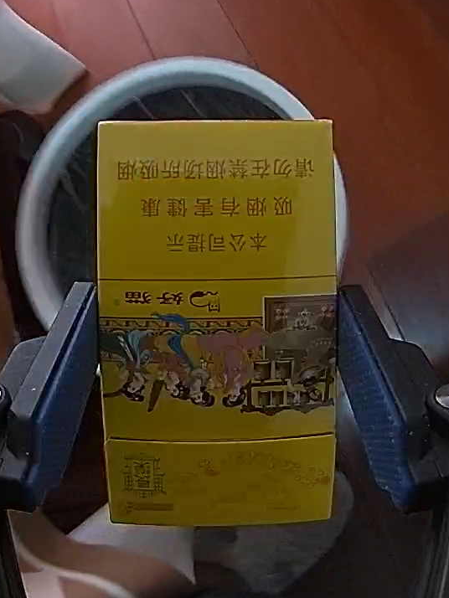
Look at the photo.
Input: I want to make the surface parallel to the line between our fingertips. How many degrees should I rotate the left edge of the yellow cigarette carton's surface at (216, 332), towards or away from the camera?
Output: turn it away from the camera by 1°
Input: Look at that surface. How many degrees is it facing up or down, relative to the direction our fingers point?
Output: up by 23°
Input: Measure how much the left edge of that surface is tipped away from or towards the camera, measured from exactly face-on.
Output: towards by 1°
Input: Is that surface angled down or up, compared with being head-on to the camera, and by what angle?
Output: down by 10°
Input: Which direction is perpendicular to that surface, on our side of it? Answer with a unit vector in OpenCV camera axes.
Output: (0.03, 0.11, -0.99)
